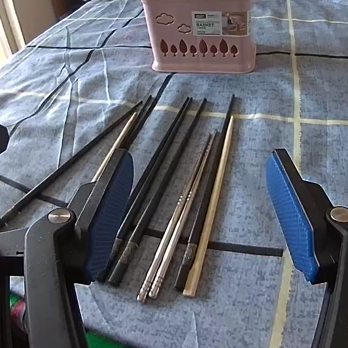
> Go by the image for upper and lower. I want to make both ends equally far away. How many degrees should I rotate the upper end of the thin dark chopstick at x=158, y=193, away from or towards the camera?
turn it 35° towards the camera
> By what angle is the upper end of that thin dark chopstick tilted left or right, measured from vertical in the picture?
27° right
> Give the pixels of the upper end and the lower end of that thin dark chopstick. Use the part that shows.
x=205, y=99 and x=111, y=285
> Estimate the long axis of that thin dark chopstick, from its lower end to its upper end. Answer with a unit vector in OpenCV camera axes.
[0.36, -0.74, 0.57]
